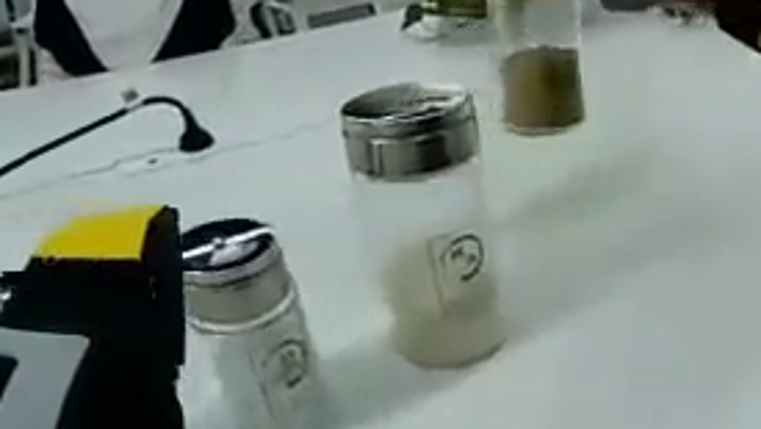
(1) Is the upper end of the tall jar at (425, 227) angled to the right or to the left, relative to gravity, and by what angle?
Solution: to the left by 1 degree
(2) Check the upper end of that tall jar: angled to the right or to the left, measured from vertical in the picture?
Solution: to the left
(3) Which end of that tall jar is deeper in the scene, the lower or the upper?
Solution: the lower end
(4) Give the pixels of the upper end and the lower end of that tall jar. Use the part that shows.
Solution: (397, 84) and (458, 366)
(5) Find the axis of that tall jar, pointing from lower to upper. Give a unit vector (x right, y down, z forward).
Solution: x=-0.19, y=-0.91, z=-0.38
